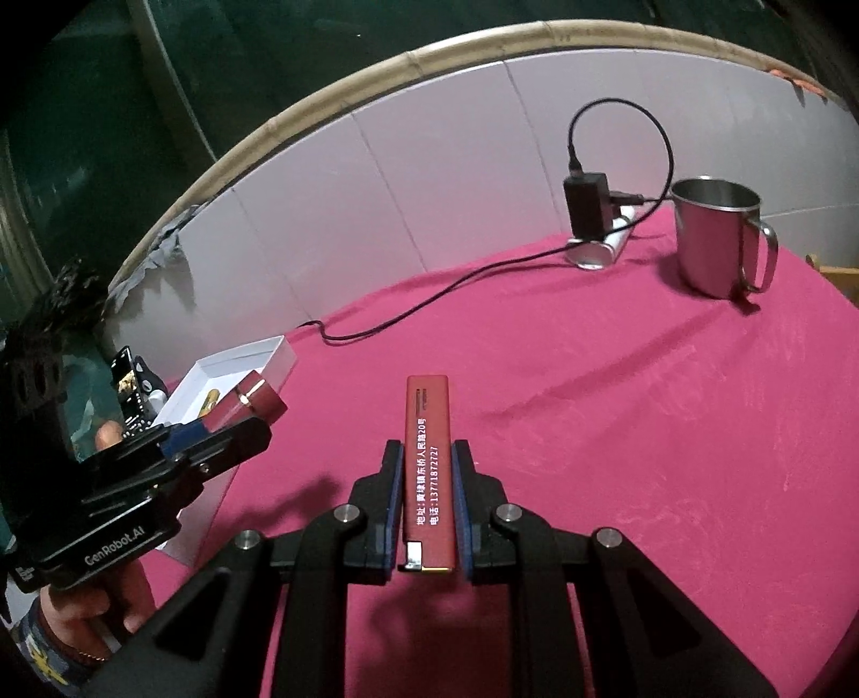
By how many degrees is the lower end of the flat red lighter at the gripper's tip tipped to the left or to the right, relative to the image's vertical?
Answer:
2 deg right
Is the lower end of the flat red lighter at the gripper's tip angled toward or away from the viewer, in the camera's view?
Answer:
Toward
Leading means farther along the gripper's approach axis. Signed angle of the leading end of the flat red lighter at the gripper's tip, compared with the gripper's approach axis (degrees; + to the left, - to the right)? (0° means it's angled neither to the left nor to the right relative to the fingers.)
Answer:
2
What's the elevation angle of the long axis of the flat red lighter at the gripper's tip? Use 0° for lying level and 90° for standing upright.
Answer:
8 deg
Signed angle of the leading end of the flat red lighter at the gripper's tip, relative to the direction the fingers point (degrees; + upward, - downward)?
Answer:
33
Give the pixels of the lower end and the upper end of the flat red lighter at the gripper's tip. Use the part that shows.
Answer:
x=430, y=573 and x=424, y=375
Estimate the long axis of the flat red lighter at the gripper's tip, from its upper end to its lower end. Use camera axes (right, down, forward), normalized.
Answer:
[0.03, 0.72, -0.70]
